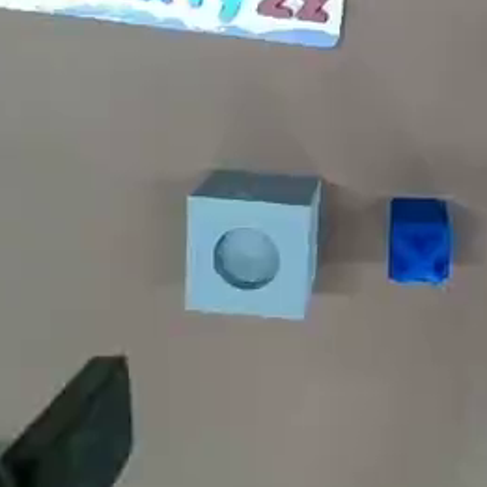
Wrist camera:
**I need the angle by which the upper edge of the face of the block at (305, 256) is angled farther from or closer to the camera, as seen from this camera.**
21 degrees closer

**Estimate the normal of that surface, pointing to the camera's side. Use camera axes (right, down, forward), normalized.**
(-0.20, 0.33, -0.92)

